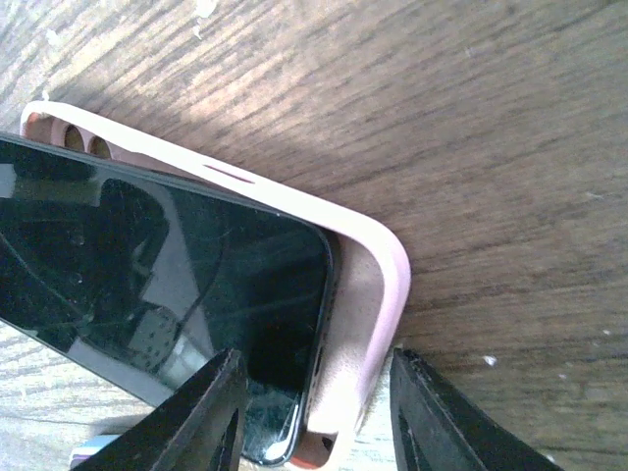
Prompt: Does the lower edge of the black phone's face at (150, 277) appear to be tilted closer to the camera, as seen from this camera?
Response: no

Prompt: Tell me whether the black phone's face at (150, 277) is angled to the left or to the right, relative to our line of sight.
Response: to the left

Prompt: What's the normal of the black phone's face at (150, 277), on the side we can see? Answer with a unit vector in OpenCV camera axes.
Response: [-0.40, 0.18, -0.90]

